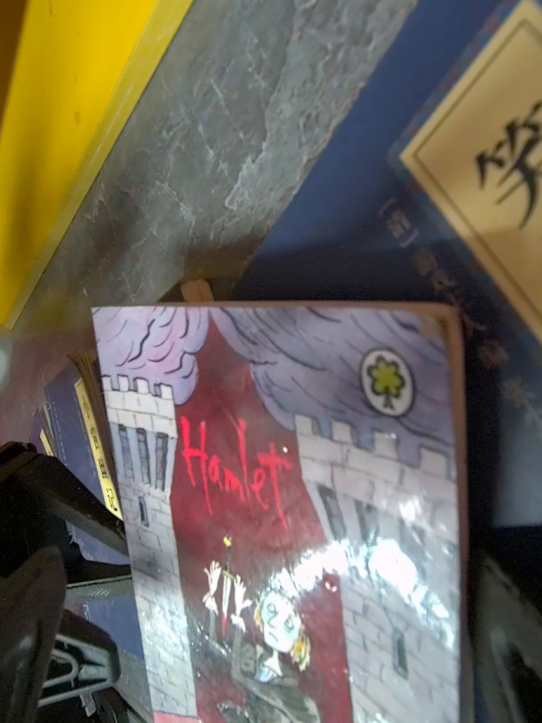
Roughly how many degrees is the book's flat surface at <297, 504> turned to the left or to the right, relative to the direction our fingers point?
Left by 42°.

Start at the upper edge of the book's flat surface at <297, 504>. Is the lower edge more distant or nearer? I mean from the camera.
More distant.

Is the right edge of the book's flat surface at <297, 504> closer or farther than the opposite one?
Closer.

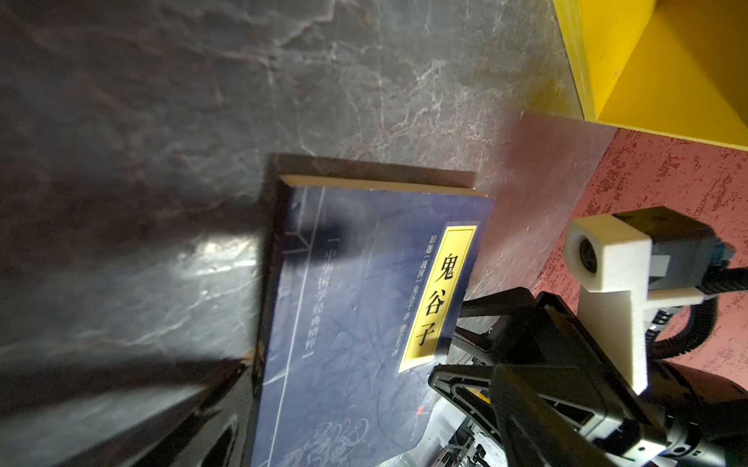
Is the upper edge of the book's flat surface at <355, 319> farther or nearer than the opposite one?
Nearer.

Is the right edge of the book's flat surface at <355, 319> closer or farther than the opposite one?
Farther.

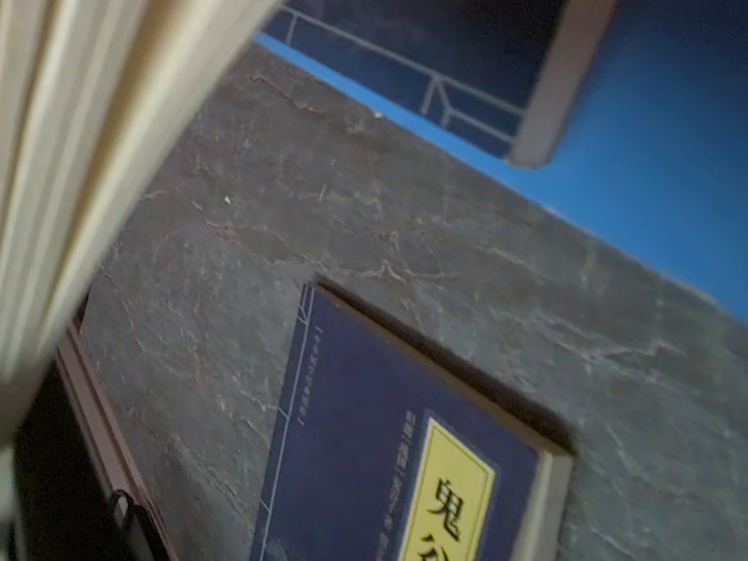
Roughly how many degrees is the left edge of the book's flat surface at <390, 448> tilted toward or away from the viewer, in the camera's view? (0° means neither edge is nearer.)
Away by 50°.

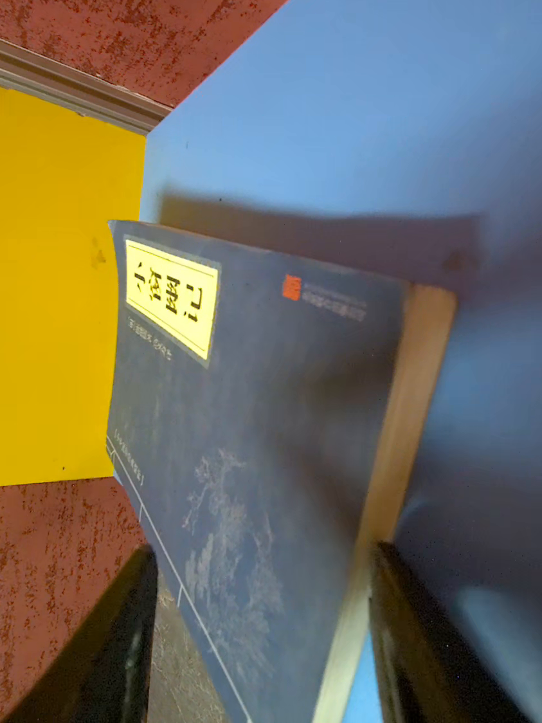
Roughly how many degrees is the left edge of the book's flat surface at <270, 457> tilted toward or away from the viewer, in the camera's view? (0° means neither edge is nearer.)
Away by 55°.

